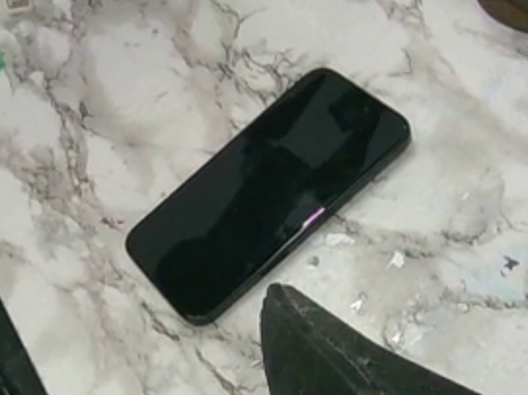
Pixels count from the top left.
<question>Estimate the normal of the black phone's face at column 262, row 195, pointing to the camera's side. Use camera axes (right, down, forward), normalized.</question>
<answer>[-0.26, -0.48, -0.84]</answer>
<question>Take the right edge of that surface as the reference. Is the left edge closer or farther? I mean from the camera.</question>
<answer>farther</answer>
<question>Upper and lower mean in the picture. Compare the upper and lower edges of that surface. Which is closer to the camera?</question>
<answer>lower</answer>
